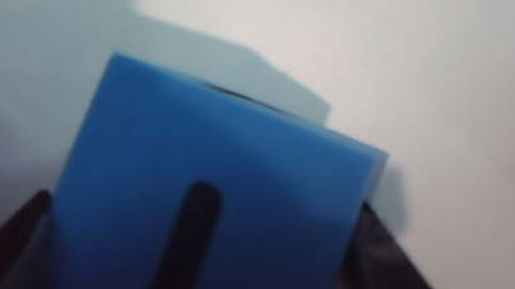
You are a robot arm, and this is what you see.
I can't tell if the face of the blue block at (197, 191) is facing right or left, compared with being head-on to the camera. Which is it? Left
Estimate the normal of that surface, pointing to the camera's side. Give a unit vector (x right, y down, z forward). x=-0.19, y=0.04, z=-0.98
